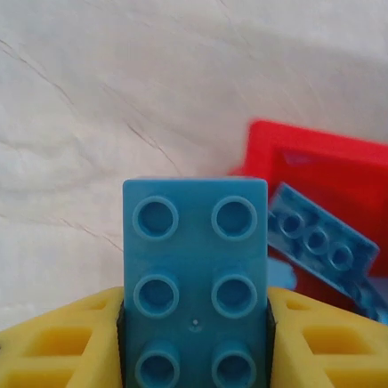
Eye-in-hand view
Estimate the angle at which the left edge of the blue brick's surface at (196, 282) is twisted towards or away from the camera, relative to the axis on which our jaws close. 0 deg.
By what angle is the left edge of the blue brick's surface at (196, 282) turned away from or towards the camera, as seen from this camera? 0 deg.
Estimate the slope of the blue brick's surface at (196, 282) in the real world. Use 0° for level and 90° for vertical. 8 deg.
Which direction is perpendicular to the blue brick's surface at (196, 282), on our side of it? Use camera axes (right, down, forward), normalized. [0.00, 0.00, -1.00]
